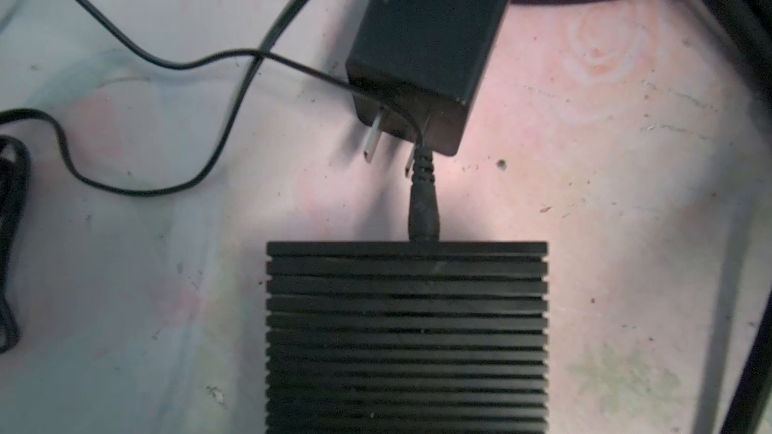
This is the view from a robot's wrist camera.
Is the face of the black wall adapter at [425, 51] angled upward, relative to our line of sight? Yes.
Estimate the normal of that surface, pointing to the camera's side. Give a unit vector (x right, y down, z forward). (-0.07, -0.26, -0.96)
